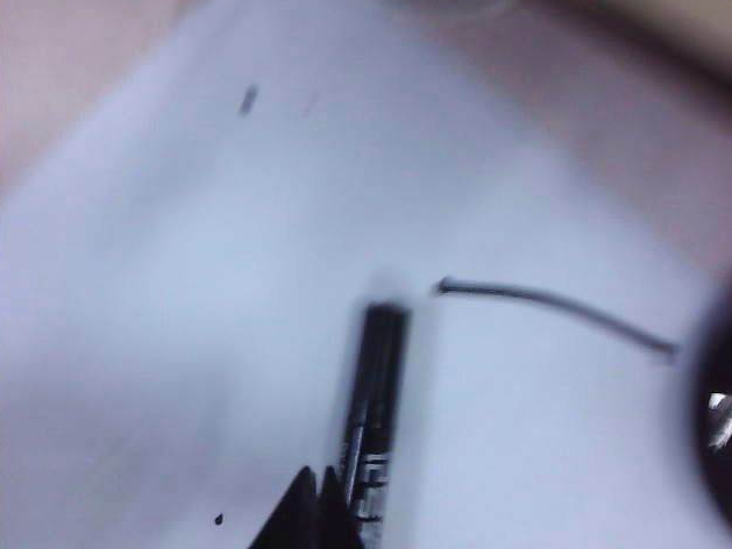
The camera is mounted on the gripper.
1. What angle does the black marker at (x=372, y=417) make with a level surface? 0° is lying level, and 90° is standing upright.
1°.
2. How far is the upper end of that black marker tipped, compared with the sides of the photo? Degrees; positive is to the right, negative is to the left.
7
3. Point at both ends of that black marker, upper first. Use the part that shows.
(x=386, y=303) and (x=357, y=547)
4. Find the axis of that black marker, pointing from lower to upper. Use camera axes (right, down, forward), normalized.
(0.12, -0.99, 0.06)
